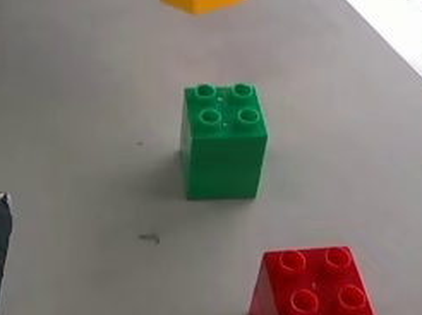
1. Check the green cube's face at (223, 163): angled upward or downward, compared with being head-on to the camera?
Downward
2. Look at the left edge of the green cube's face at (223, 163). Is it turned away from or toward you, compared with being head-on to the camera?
Toward me
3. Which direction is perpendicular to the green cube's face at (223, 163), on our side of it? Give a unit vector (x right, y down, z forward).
[0.13, 0.70, -0.71]
